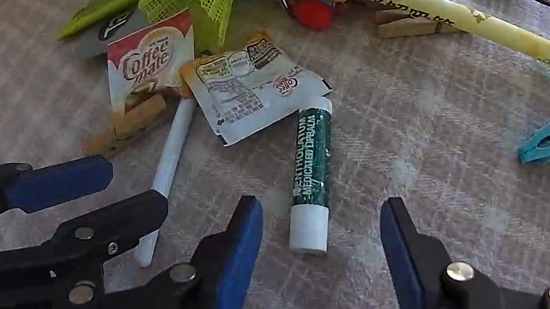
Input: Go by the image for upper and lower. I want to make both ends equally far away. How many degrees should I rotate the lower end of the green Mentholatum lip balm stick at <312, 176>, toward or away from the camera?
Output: turn it 19° away from the camera
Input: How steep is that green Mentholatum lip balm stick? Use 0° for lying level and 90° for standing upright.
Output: 1°
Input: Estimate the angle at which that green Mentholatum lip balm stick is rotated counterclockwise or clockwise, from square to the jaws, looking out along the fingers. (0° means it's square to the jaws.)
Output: 4° clockwise
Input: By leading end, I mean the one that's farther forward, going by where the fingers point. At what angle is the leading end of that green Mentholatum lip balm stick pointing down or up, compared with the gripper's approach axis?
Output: 47° up
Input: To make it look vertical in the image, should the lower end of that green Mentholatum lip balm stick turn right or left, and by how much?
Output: turn it 3° right
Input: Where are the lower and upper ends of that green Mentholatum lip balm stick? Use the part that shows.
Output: <307, 253> and <317, 98>
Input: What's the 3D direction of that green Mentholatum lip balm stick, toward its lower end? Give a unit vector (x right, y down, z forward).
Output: [-0.10, 0.93, -0.36]
